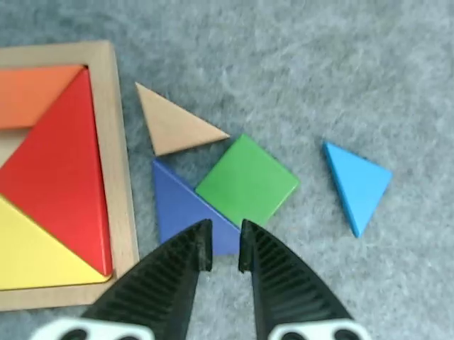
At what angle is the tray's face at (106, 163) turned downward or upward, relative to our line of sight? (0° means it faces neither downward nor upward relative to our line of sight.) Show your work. Normal (right, down, forward): (0.00, 0.11, -0.99)
Result: 5° down
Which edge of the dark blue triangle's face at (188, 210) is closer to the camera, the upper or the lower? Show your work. Normal (right, down, forward): (-0.02, 0.08, -1.00)
Result: Upper
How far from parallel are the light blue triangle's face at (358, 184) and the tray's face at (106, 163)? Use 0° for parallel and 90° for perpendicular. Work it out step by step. Normal (right, down, forward): (-0.01, 0.08, -1.00)
Other normal: (0.00, 0.11, -0.99)
Result: 2°
